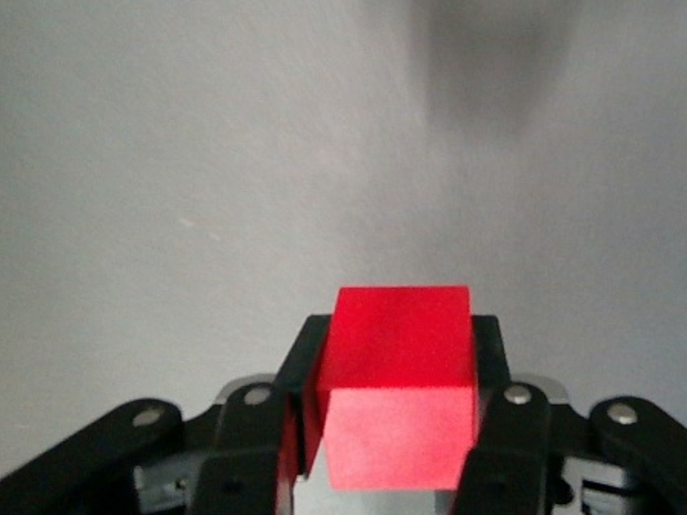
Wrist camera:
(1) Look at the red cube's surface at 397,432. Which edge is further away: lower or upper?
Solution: The lower edge.
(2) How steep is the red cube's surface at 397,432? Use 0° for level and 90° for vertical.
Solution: 6°.
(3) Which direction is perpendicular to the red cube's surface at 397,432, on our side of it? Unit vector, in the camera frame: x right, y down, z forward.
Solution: x=-0.11, y=0.54, z=-0.84
